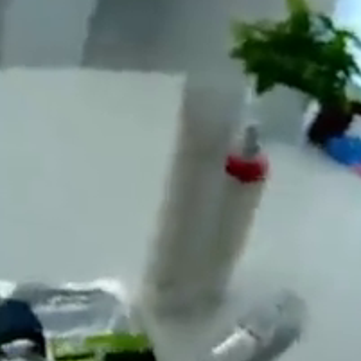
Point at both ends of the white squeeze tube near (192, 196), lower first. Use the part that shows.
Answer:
(166, 312) and (219, 80)
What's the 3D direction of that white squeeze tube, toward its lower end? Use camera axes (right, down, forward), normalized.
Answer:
[-0.18, 0.89, 0.42]
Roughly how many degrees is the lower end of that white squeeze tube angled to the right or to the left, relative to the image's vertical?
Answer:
13 degrees to the left
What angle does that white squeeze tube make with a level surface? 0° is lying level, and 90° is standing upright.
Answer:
87 degrees
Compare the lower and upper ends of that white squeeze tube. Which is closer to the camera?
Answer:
the upper end
